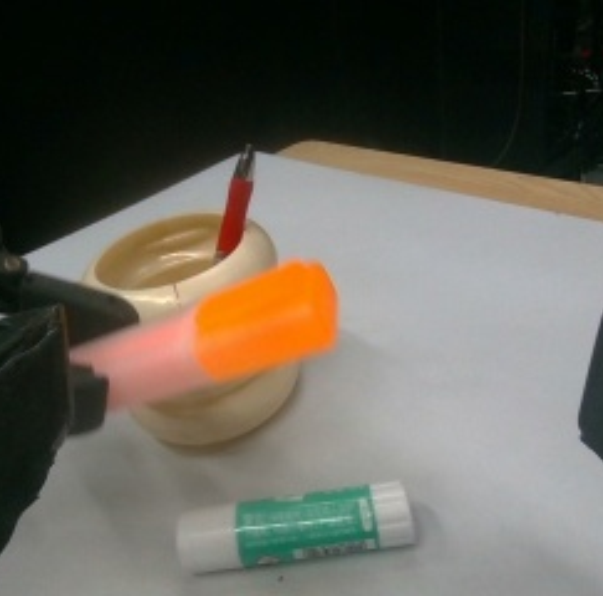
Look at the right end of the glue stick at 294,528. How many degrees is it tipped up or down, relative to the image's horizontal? 8° up
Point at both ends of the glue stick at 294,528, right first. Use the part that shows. 410,512 and 177,544
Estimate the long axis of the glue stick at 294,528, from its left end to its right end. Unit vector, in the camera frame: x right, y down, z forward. x=0.98, y=-0.17, z=-0.03
